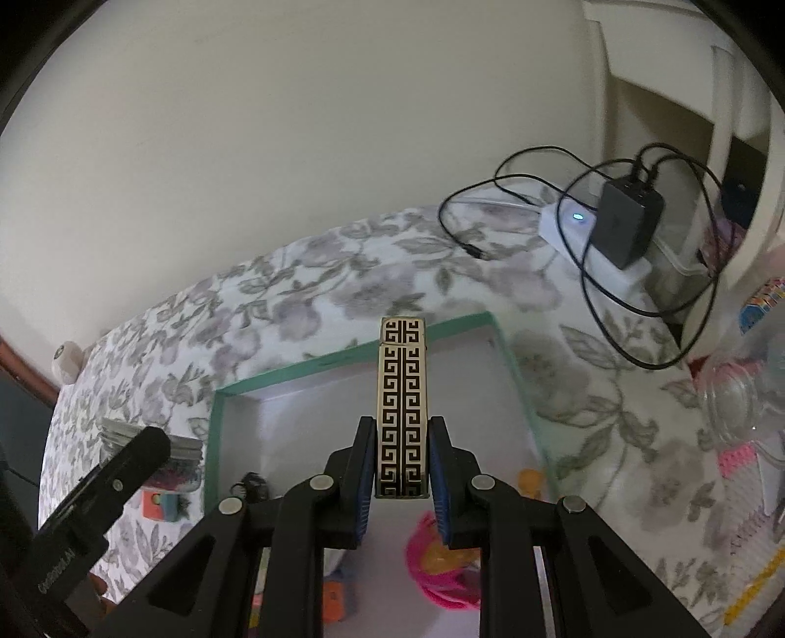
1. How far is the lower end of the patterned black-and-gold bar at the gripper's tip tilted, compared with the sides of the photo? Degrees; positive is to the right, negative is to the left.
-1
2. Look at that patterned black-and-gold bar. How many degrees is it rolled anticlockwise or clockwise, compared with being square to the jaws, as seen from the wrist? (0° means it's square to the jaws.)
1° clockwise
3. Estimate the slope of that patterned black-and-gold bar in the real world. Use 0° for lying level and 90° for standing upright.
5°
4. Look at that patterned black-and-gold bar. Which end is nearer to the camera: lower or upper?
lower
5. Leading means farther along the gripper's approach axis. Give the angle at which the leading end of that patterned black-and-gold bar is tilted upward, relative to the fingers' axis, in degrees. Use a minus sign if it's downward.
47
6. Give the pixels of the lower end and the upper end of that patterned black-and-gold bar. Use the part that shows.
[403, 498] and [404, 317]
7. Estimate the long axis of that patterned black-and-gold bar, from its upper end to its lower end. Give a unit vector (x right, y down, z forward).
[-0.03, 0.84, -0.54]
